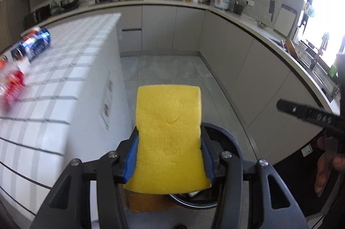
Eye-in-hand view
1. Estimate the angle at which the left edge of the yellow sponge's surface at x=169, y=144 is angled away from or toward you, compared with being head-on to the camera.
0°
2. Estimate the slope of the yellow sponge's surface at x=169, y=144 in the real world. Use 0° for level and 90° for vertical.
18°
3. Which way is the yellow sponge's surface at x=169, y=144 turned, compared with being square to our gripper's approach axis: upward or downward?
upward
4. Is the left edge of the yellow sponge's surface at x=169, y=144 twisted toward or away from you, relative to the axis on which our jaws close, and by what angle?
away from me by 1°
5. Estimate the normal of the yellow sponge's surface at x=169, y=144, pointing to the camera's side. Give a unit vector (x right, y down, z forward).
[0.02, -0.33, -0.94]
